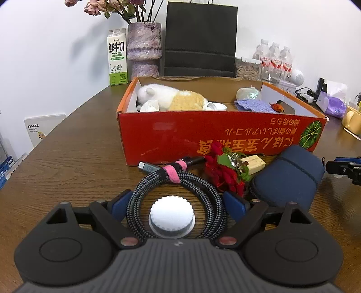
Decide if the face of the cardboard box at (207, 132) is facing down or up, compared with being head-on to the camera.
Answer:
down
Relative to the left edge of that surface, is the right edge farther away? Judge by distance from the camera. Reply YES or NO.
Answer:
YES
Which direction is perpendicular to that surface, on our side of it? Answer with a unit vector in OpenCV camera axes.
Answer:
[0.14, 0.60, -0.79]
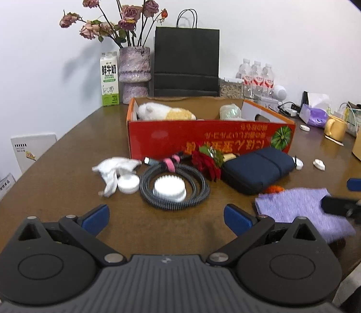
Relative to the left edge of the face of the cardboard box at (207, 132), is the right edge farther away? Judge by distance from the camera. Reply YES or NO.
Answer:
YES
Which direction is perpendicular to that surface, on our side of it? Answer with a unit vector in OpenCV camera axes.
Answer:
[0.21, 0.50, -0.84]
